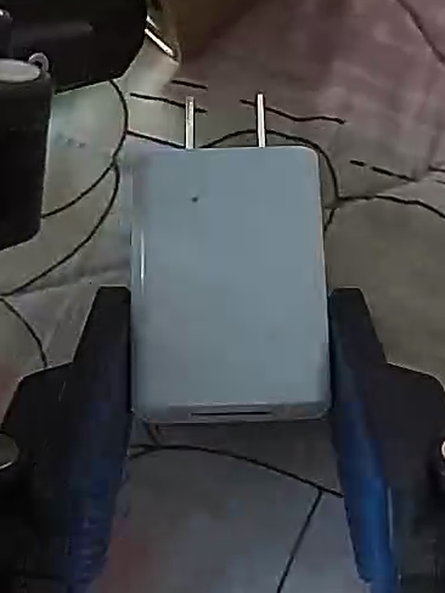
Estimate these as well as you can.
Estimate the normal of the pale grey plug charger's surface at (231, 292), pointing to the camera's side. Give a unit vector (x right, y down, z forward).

[-0.05, -0.24, -0.97]

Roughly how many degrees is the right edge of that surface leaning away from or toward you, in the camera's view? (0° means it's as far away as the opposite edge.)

2° toward.

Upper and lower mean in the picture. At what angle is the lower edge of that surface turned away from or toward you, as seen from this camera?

14° toward.

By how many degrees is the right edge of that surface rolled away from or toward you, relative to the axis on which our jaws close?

3° toward.

